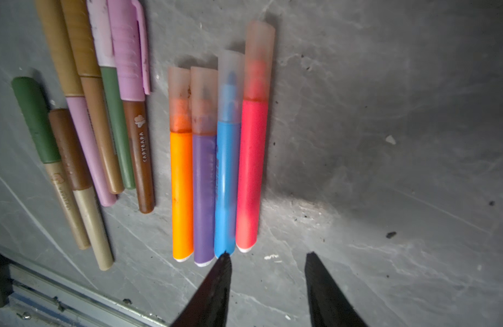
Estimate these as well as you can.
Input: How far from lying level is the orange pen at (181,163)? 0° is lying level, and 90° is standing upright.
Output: 1°
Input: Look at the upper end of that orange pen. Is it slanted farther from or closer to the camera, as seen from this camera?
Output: closer
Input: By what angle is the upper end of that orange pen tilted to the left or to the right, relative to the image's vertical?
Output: left by 1°
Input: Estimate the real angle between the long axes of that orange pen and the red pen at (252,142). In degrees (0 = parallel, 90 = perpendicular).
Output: 1°
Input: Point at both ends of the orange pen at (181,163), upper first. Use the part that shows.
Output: (179,67) and (183,261)
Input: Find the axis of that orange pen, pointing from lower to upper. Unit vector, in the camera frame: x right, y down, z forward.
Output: [0.09, -0.94, -0.32]
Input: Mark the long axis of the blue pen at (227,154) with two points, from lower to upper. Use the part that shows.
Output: (224,256) and (232,50)
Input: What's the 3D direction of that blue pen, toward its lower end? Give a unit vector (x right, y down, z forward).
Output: [-0.07, 0.96, 0.29]
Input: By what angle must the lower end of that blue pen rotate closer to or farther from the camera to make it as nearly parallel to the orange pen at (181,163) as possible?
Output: turn it farther from the camera by 2°
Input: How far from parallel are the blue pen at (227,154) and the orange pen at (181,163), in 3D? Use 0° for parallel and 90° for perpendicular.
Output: 2°
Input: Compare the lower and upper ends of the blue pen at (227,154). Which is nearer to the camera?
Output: upper
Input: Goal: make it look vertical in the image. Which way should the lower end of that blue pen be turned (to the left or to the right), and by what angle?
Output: turn it right by 2°
